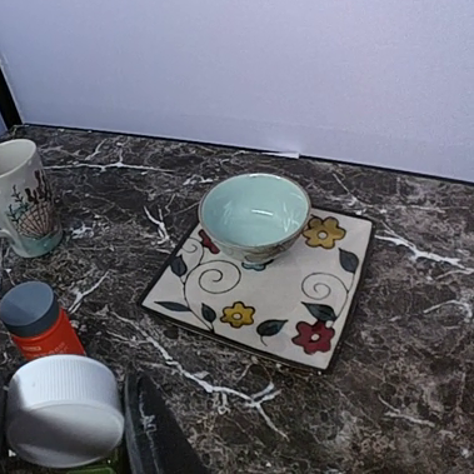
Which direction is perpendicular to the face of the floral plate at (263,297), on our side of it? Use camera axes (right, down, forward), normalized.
(-0.06, -0.74, -0.67)

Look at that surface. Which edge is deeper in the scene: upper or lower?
the upper edge

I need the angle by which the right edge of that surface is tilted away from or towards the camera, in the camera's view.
0 deg

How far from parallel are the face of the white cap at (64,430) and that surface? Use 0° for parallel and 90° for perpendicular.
76 deg

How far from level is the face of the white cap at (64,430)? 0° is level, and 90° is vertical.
75 deg

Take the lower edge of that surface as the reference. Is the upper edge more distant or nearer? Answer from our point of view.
nearer

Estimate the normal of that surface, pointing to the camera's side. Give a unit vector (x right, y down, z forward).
(0.39, 0.39, -0.83)

